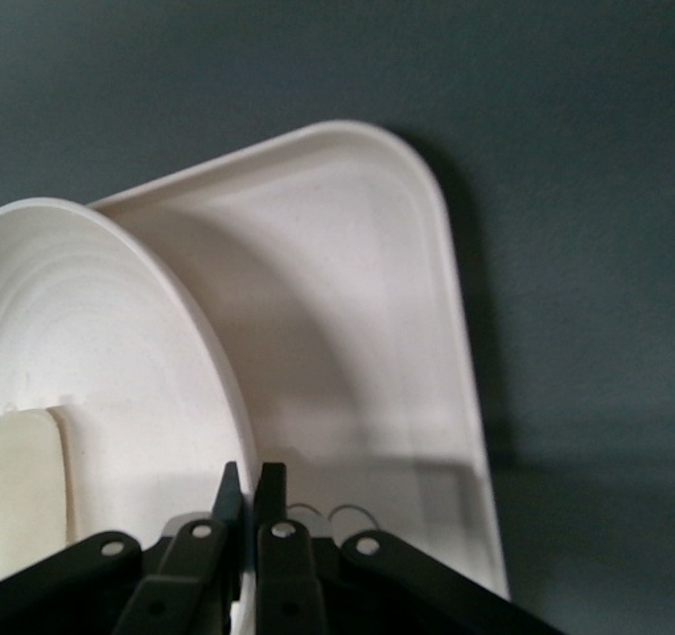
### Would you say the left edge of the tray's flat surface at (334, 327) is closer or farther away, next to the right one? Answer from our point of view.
Farther away

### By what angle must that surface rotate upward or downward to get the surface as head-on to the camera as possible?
Turn it 11 deg up

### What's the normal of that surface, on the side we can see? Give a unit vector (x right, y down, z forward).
[-0.37, 0.16, -0.92]

